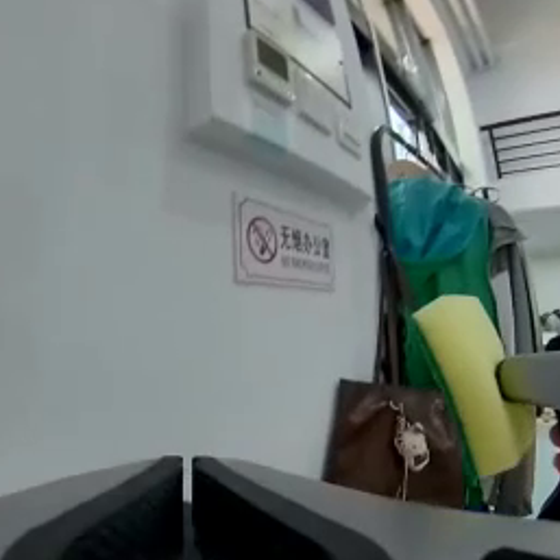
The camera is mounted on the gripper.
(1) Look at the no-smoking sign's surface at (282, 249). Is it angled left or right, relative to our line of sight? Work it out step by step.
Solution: Normal (right, down, forward): (0.80, -0.08, -0.60)
Result: Right
